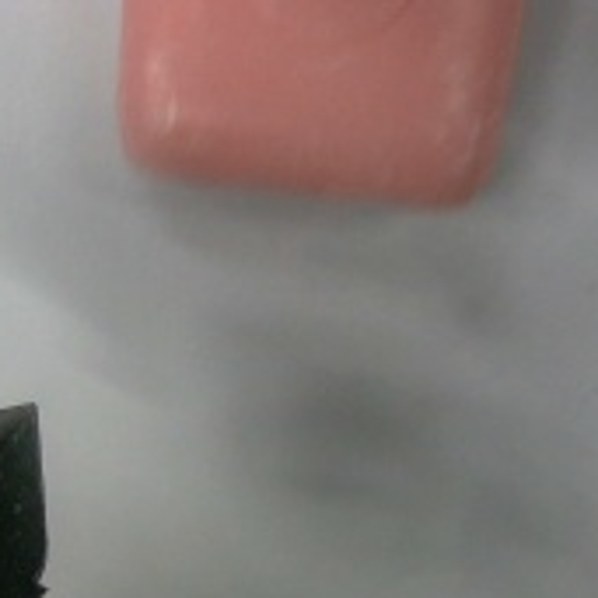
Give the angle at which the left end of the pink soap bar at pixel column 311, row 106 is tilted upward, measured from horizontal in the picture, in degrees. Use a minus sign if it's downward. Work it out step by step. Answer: Ends: left column 120, row 97; right column 505, row 117
Result: 3
